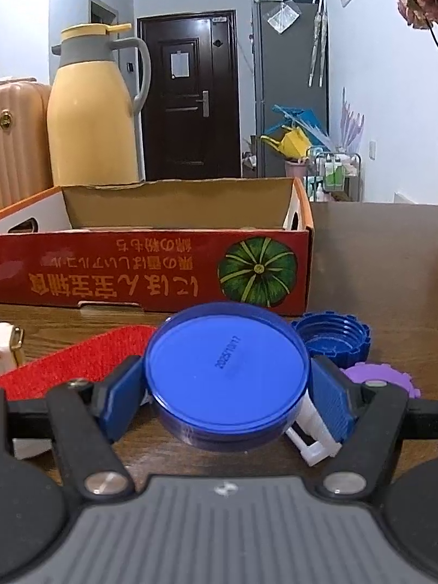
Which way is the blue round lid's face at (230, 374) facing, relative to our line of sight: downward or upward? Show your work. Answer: Normal (right, down, forward): [0.02, -0.76, -0.65]
Result: upward
